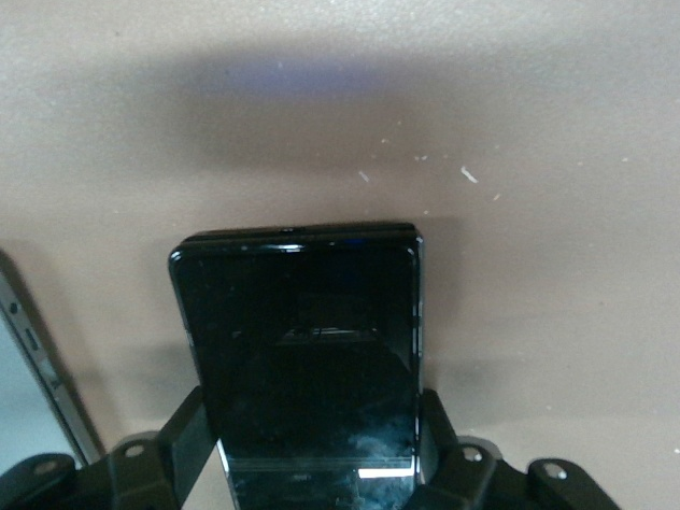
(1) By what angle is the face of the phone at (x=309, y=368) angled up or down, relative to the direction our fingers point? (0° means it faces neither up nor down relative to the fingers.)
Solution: Down by 15 degrees
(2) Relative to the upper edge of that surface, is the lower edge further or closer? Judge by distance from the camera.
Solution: Further
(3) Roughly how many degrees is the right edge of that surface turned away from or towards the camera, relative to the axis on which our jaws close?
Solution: Towards the camera by 3 degrees
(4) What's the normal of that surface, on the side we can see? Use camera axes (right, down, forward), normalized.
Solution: [-0.06, 0.37, -0.93]
